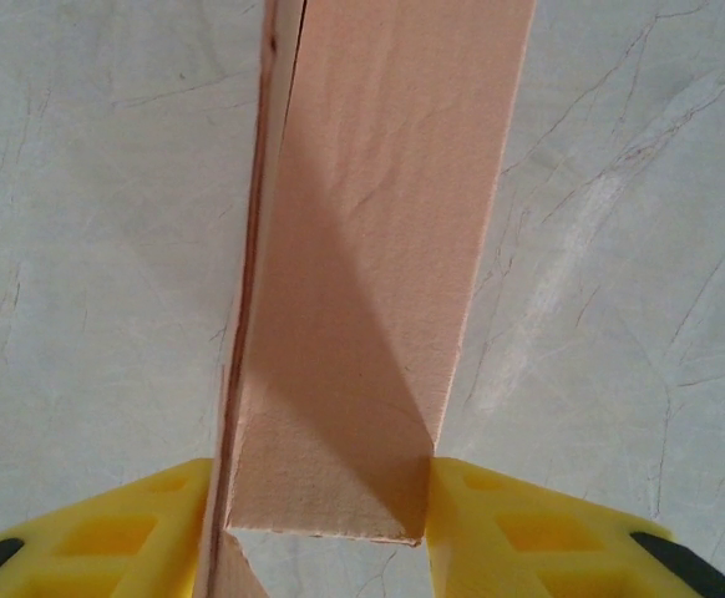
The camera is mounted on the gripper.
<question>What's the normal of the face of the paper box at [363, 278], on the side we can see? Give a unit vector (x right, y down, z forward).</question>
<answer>[0.22, 0.15, -0.97]</answer>
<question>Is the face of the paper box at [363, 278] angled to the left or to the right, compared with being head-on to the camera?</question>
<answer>right</answer>
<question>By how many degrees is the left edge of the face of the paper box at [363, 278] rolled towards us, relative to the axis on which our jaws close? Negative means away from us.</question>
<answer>8</answer>
